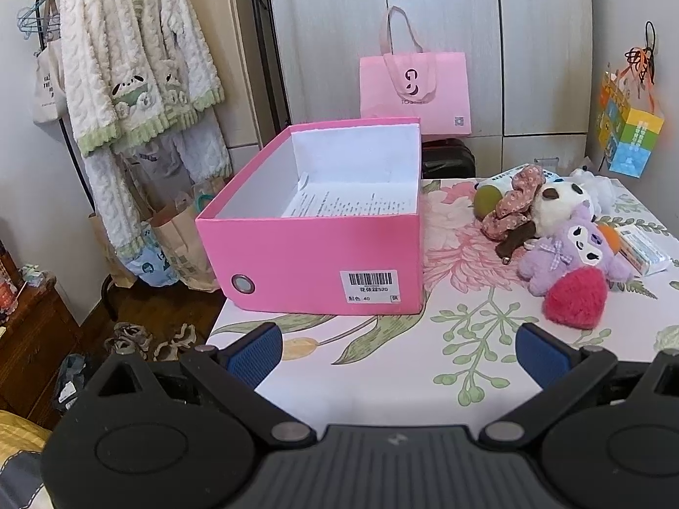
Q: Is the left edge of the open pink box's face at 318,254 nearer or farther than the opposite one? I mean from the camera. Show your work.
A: Normal (right, down, forward): x=-0.19, y=0.59, z=-0.78
Result: Farther.
